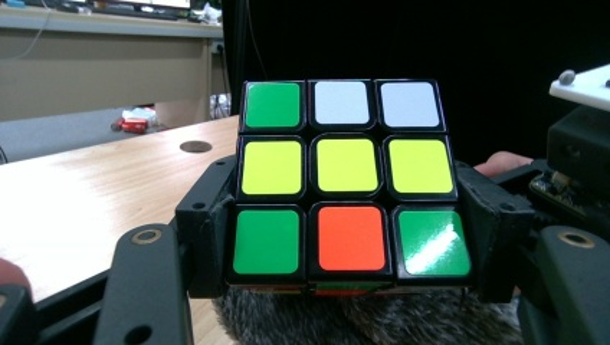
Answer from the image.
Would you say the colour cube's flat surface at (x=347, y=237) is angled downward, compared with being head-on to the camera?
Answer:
no
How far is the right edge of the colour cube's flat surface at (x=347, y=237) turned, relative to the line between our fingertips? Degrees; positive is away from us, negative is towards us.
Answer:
-3
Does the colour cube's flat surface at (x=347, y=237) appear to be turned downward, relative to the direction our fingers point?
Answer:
no
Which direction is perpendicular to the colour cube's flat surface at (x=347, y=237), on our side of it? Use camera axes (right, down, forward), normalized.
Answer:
[-0.05, -0.38, -0.92]
